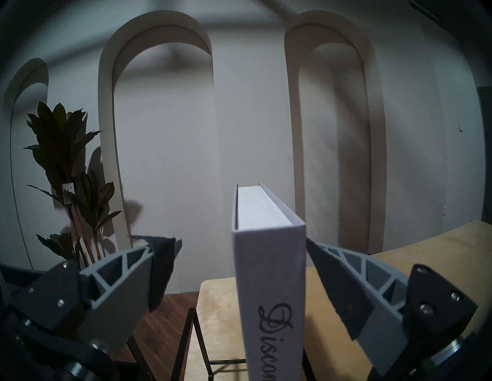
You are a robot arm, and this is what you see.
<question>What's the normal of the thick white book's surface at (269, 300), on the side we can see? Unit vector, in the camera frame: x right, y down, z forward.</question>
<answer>x=-0.08, y=0.15, z=-0.99</answer>
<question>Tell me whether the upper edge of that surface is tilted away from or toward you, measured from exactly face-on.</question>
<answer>Toward.</answer>
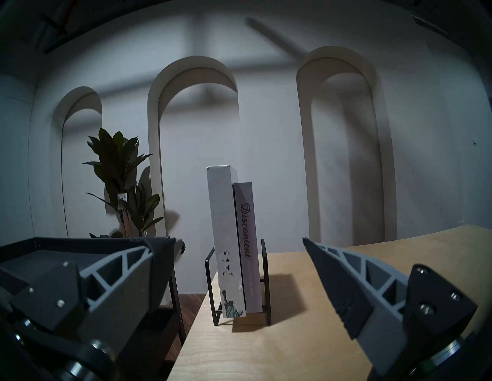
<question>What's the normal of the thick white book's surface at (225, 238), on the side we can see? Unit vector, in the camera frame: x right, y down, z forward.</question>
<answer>x=0.01, y=0.03, z=-1.00</answer>
